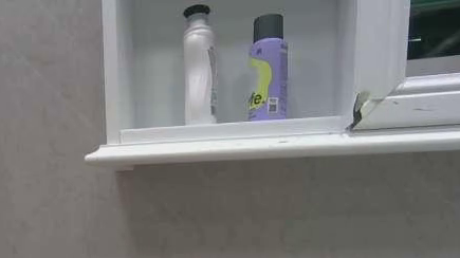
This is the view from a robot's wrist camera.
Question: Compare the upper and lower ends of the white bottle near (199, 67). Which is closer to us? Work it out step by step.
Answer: Ends: upper (197, 5); lower (201, 123)
Axis, lower to upper (right, down, forward): (-0.06, -0.97, 0.22)
Result: Lower.

